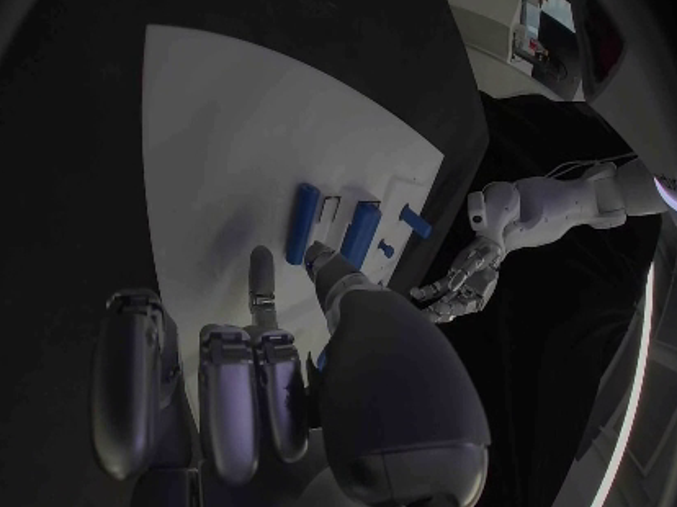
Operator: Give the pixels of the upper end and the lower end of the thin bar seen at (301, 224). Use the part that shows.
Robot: (310, 184) and (292, 264)
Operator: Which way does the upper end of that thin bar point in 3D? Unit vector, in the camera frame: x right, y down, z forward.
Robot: x=0.33, y=-0.86, z=-0.40
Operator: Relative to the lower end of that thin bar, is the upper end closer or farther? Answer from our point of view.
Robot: closer
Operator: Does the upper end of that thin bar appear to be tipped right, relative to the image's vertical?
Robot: yes
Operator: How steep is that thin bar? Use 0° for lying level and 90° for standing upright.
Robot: 2 degrees
